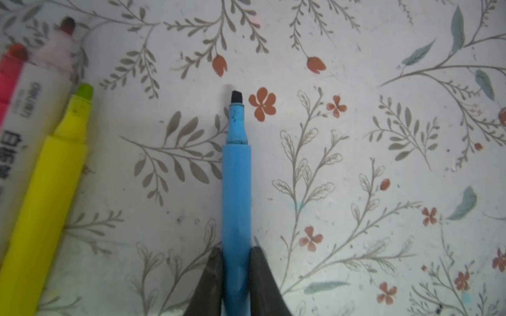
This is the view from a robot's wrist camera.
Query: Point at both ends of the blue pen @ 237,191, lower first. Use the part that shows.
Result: 236,315 and 237,91
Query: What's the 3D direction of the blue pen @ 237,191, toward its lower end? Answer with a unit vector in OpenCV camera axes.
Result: x=0.00, y=1.00, z=-0.03
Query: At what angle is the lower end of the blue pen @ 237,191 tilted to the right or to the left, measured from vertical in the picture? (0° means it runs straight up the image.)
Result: 0°.
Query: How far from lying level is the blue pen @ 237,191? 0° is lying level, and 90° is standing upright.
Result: 3°.
